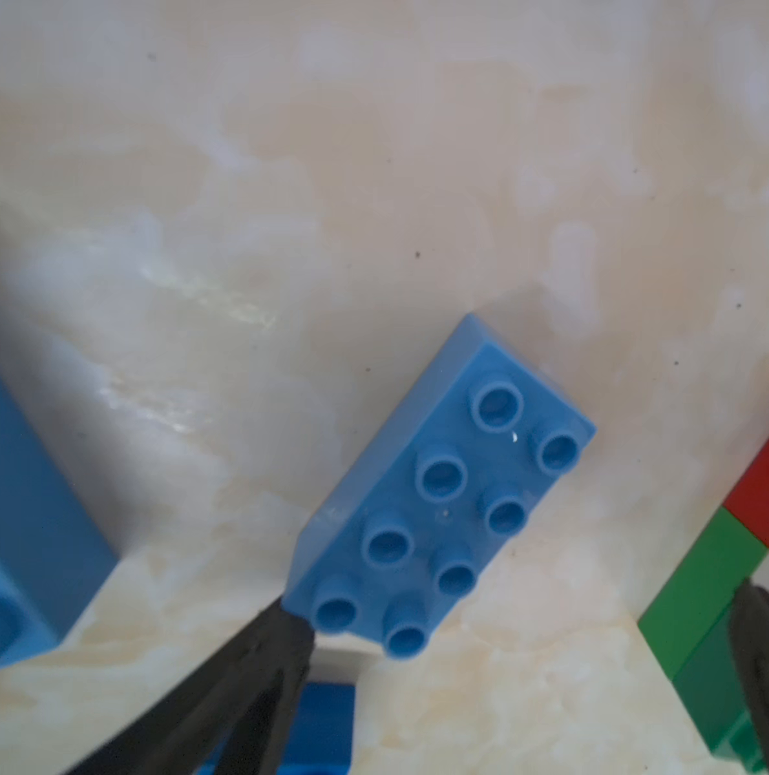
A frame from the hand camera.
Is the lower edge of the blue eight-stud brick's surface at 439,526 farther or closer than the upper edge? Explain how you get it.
Normal (right, down, forward): x=0.03, y=0.37, z=-0.93
Result: farther
